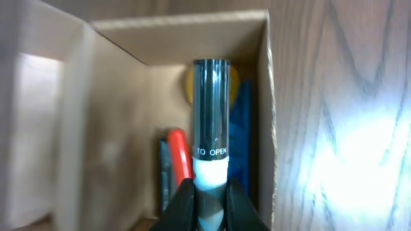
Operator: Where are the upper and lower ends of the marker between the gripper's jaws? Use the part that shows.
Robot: column 211, row 59 and column 209, row 230
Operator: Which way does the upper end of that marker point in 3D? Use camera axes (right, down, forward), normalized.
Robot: (0.01, -1.00, -0.06)
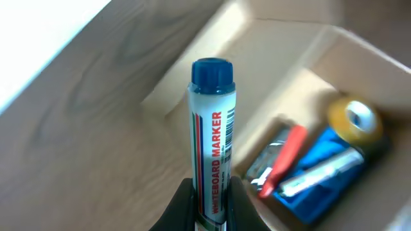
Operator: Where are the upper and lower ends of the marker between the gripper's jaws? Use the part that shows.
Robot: column 213, row 58 and column 210, row 230
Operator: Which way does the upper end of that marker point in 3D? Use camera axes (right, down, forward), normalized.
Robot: (0.00, -0.92, -0.40)
